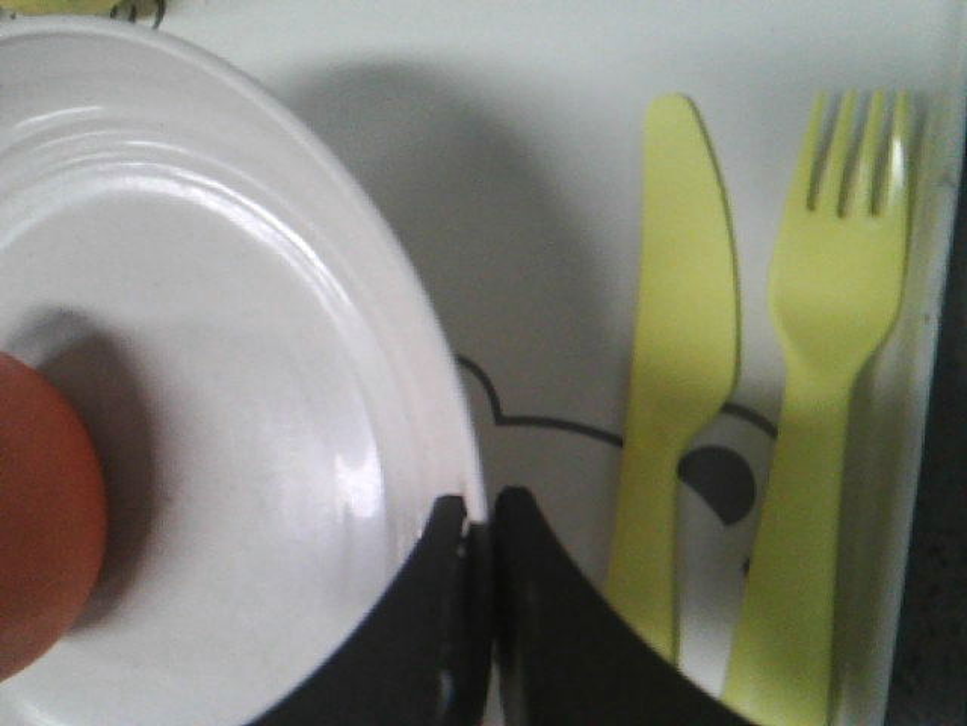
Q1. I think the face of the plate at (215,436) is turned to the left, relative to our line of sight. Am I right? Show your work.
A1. Normal (right, down, forward): [-0.25, 0.08, -0.97]
Result: Yes.

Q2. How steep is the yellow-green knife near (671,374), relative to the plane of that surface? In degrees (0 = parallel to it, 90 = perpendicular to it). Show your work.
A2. Ends: lower (633,653); upper (711,96)
Axis, upper to lower (right, down, forward): [-0.16, 0.99, -0.06]
Other normal: [-0.25, 0.08, -0.97]
Result: 10 degrees.

